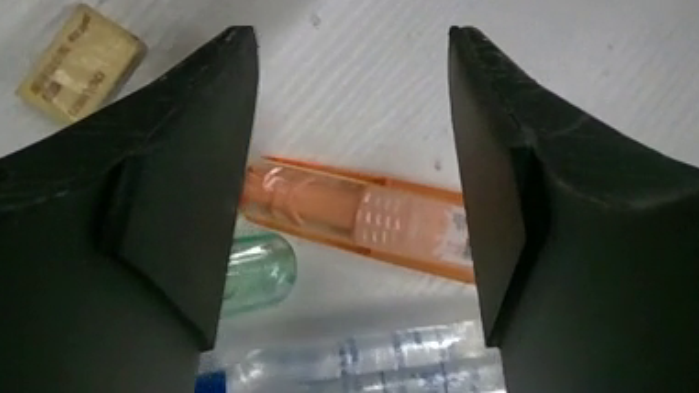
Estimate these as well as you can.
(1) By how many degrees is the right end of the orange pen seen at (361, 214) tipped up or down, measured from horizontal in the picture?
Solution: down by 14°
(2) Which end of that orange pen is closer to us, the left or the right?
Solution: left
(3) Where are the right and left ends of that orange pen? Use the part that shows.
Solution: (481, 244) and (244, 185)
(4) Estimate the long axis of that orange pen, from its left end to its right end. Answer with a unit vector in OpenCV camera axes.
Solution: x=0.96, y=0.24, z=0.13
